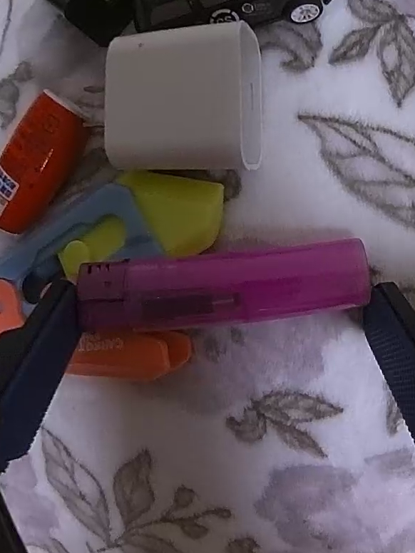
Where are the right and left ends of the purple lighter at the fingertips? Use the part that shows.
x=368, y=269 and x=77, y=300
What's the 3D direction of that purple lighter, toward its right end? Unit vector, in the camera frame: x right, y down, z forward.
[0.99, -0.10, -0.04]
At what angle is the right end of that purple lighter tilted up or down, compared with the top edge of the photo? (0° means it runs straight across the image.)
Up by 6°.
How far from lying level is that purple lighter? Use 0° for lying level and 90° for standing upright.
17°.
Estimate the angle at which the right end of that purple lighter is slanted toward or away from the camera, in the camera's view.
Toward by 1°.
